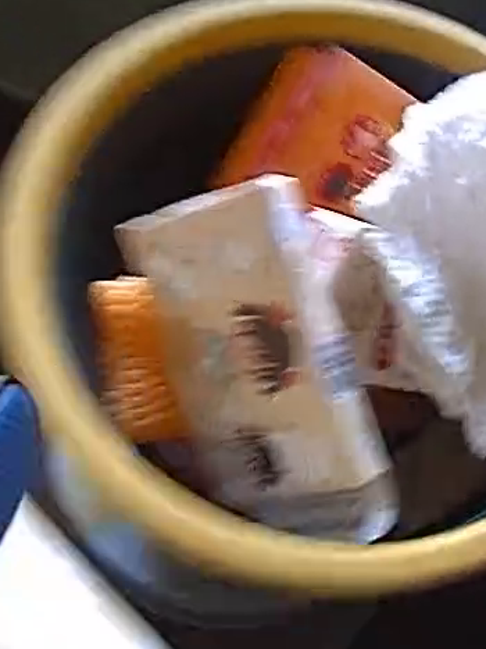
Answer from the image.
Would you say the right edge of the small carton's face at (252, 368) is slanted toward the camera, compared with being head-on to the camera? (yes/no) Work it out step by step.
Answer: Normal (right, down, forward): x=-0.43, y=0.18, z=-0.88
Result: Yes
